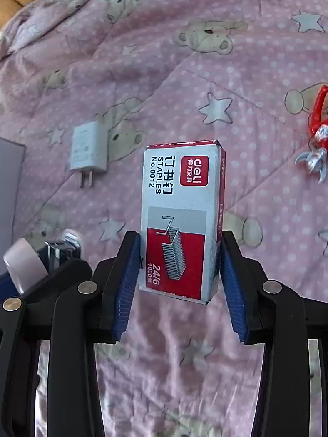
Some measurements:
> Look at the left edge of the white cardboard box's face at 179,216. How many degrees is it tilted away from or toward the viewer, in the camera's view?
away by 26 degrees
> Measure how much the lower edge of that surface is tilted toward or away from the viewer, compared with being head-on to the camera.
away by 3 degrees
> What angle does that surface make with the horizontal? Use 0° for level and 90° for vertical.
6 degrees
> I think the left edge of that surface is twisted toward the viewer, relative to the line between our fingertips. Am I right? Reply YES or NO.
NO
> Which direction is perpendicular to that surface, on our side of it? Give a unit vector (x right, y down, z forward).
[-0.49, 0.05, -0.87]
